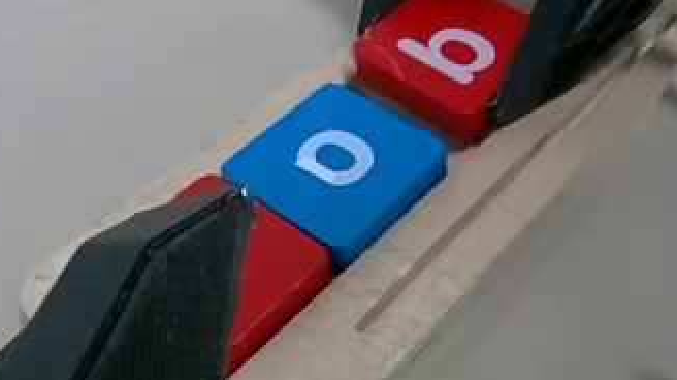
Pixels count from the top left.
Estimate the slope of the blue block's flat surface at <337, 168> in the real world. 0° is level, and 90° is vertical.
1 degree

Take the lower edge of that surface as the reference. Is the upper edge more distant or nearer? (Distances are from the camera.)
More distant

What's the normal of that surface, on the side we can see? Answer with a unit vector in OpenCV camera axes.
x=-0.08, y=-0.68, z=-0.73

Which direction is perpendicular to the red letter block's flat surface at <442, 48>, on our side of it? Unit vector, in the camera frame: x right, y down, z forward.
x=-0.09, y=-0.59, z=-0.80

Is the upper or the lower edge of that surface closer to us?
The lower edge

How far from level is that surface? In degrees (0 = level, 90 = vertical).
6 degrees

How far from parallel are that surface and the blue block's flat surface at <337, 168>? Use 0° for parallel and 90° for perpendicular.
6 degrees

